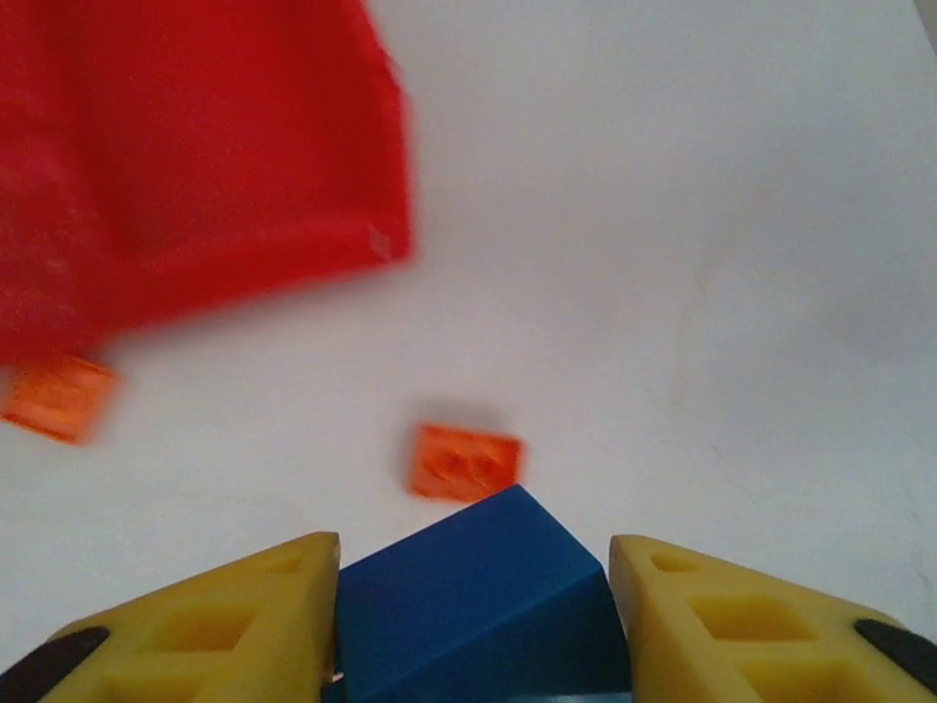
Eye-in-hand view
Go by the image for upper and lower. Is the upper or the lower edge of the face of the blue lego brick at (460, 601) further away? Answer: Upper
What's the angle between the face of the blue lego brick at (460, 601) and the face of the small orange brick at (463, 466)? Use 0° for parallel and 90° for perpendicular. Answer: 68 degrees
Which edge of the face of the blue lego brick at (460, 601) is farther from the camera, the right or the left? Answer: Left
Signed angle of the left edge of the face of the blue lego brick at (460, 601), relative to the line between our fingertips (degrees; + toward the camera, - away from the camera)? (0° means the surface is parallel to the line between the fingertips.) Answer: -16
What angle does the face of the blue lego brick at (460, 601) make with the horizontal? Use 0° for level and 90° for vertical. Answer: 69 degrees
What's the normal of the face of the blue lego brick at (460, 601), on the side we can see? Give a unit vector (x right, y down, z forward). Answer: (-0.30, -0.90, -0.31)
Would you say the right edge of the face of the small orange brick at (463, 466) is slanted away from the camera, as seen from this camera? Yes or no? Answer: Yes
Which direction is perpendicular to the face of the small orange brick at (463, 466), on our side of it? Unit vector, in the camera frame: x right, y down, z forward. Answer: (0.27, -0.18, -0.95)
